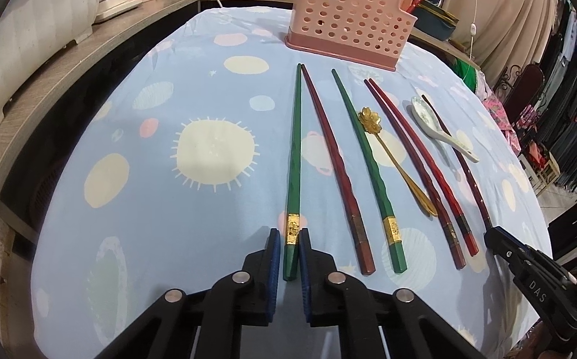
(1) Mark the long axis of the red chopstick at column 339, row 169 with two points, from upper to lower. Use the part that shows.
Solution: column 302, row 65 and column 369, row 275
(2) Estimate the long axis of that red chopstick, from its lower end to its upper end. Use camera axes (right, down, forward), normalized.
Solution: x=-0.13, y=-0.83, z=0.54
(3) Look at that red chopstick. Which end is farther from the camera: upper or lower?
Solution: the upper end
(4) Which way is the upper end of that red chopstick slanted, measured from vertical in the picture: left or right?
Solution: left
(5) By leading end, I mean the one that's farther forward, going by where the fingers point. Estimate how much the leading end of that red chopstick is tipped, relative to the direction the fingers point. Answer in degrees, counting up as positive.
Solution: 41
